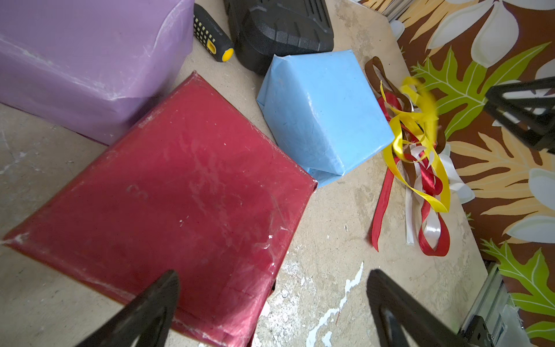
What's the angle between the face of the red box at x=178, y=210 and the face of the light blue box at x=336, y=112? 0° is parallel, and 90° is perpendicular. 1°
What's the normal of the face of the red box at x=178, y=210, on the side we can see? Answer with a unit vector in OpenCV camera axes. [0.47, -0.25, -0.85]
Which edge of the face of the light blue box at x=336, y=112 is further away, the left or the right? Right
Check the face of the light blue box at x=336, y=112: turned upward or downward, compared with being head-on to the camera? Up
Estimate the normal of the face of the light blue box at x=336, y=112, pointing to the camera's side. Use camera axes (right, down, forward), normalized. [0.49, -0.24, -0.84]
